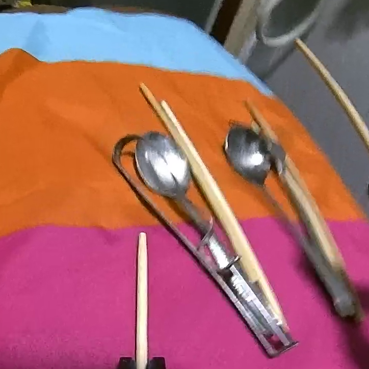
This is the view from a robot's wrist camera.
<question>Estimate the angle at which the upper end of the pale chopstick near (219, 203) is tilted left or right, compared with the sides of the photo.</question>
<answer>Left by 29°</answer>
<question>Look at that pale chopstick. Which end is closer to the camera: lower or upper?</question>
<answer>Lower</answer>
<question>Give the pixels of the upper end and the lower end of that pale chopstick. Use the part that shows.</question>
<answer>(142, 83) and (282, 331)</answer>
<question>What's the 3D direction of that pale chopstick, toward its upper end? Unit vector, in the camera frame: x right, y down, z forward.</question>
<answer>x=-0.38, y=-0.72, z=0.58</answer>
